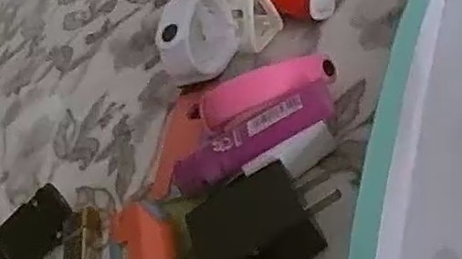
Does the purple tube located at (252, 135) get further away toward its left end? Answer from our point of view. yes
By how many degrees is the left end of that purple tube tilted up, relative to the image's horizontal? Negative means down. -31
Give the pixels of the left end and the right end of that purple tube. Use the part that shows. (176, 185) and (331, 90)
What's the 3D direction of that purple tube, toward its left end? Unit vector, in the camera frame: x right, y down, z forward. [-0.83, 0.47, 0.29]
